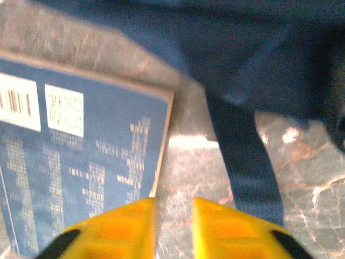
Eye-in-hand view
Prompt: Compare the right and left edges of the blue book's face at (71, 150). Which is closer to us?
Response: Right

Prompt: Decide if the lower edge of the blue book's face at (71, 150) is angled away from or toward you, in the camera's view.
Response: Away

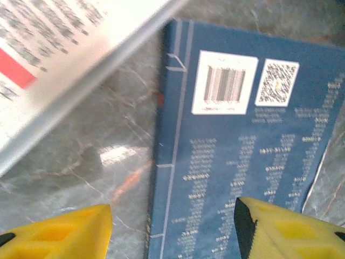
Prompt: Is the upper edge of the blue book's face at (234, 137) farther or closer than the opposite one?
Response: Closer

